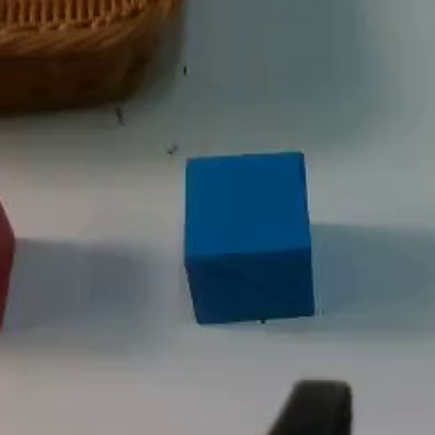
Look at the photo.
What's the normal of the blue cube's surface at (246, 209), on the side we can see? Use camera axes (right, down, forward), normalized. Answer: [-0.11, -0.61, -0.78]
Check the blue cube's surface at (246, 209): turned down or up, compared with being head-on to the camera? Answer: up
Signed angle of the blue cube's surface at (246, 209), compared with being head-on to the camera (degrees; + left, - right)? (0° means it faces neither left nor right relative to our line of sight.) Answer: 7
